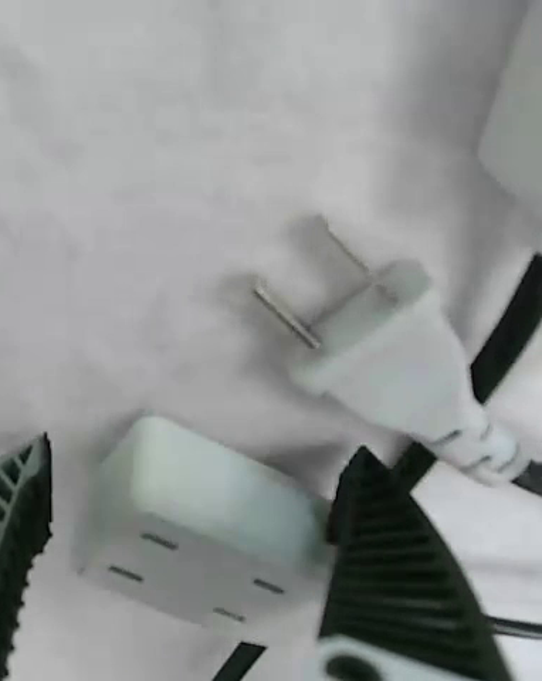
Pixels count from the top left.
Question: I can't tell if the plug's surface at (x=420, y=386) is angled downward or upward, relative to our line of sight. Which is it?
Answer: Downward.

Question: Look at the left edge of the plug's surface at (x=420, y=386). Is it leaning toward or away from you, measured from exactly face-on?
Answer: Toward me.

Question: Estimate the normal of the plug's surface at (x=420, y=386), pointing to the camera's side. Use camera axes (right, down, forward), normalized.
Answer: (0.12, 0.64, -0.76)

